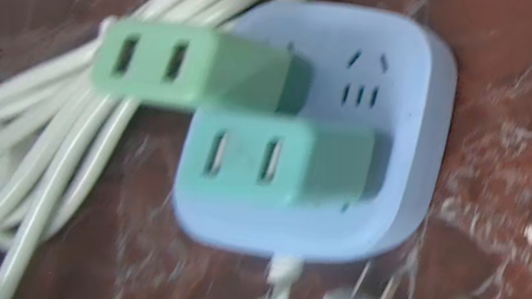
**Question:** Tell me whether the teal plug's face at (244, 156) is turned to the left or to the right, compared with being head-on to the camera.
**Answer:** Left.

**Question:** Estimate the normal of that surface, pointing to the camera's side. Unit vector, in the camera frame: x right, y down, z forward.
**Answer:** [-0.67, -0.03, -0.75]

